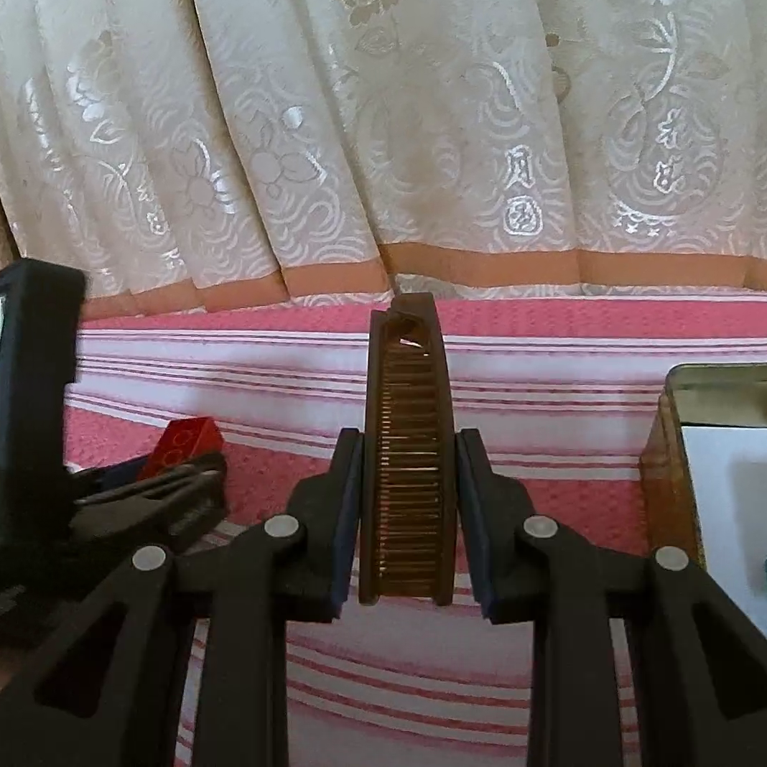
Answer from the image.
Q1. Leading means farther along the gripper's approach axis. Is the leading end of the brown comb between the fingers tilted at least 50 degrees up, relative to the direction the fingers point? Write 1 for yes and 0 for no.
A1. 0

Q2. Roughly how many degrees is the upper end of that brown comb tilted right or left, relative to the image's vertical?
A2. 0 degrees

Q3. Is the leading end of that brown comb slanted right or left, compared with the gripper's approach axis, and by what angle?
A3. right by 1 degree

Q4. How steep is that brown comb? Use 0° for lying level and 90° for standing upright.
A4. 18 degrees

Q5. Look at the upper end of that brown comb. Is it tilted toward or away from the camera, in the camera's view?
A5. away from the camera

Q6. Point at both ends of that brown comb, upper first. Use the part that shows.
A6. (409, 293) and (407, 606)

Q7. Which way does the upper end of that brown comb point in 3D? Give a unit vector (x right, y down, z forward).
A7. (0.04, -0.84, 0.54)

